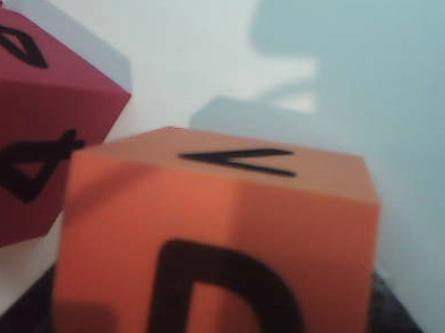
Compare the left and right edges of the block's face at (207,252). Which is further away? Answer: left
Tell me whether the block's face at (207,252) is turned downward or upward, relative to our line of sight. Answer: down
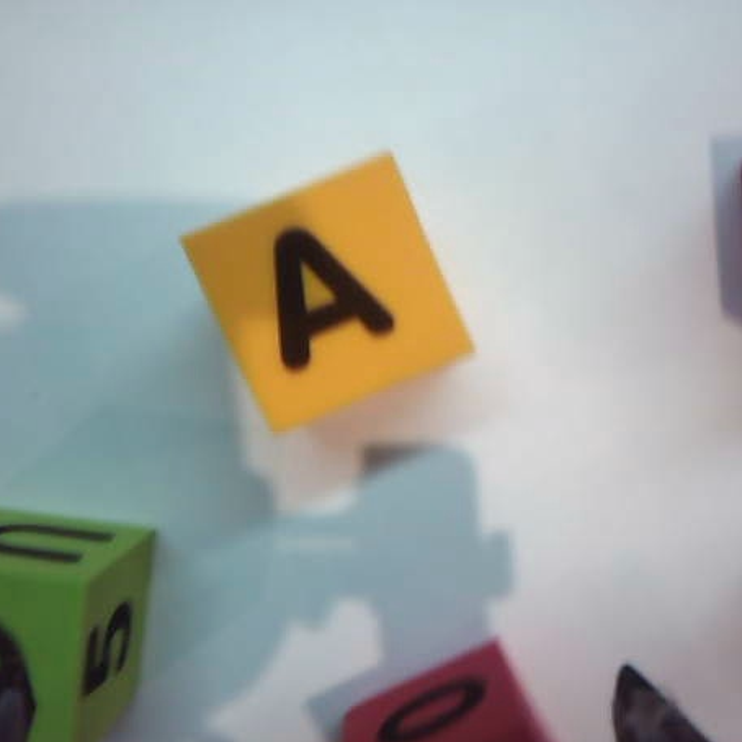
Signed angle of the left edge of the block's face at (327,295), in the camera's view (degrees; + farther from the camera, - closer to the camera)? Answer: 5
